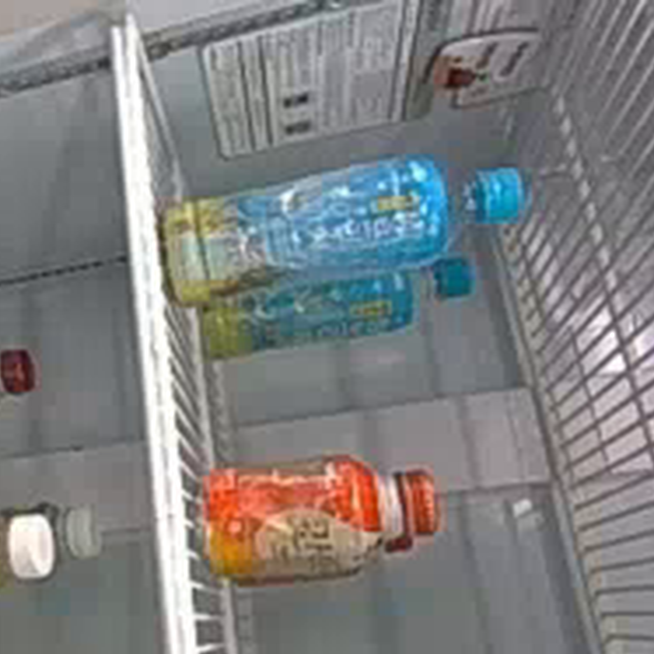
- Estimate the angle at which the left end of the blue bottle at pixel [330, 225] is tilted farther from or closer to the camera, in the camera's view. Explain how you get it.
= Ends: left [163, 250]; right [521, 196]
Axis, right to left (right, down, forward): (-0.99, 0.12, -0.10)
Result: 7 degrees closer.
